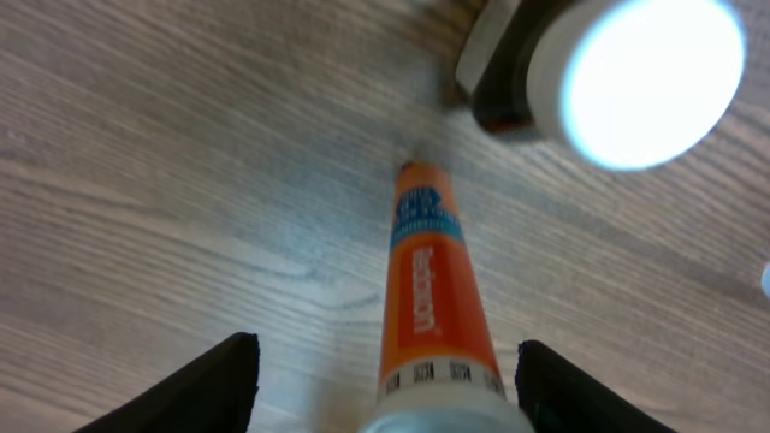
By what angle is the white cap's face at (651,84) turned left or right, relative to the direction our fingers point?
left by 3 degrees
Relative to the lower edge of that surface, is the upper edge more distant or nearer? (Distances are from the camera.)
nearer
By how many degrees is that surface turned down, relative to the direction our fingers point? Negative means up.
0
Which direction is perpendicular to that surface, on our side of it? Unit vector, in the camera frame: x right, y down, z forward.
[-0.05, 0.44, -0.90]
